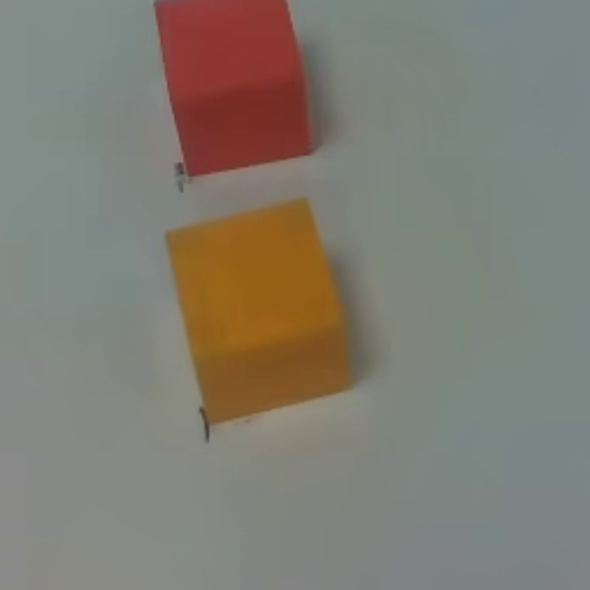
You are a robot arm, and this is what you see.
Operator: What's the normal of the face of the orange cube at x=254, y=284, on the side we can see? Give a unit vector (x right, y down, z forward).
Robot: x=-0.01, y=-0.51, z=-0.86
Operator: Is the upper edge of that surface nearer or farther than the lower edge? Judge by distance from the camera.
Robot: Farther.
